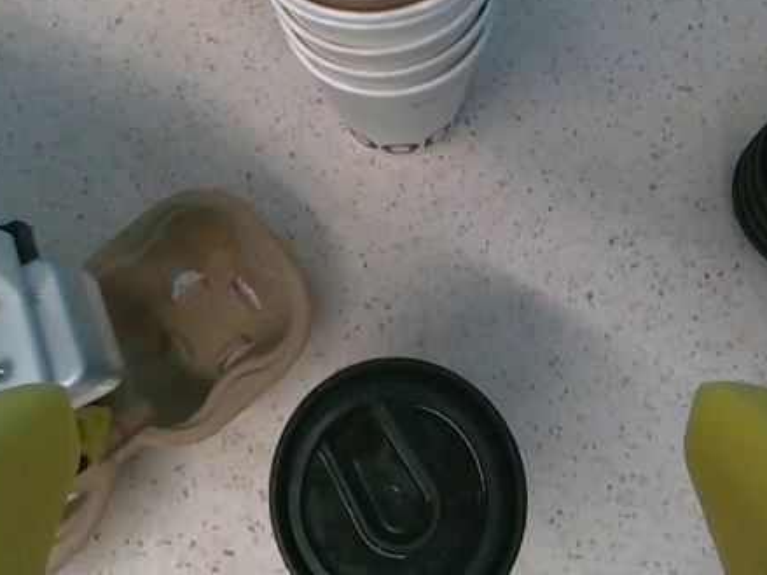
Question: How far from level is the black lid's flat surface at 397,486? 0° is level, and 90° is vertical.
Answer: 1°

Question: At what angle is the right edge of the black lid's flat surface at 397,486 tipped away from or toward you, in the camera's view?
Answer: Toward by 2°

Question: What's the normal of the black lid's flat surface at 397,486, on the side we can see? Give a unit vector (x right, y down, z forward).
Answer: [-0.06, -0.15, -0.99]

